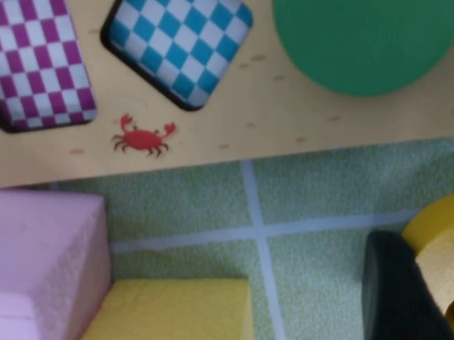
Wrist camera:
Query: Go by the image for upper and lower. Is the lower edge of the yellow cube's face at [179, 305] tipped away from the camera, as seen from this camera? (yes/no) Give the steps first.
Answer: Normal (right, down, forward): (-0.07, -0.93, -0.36)
Result: no
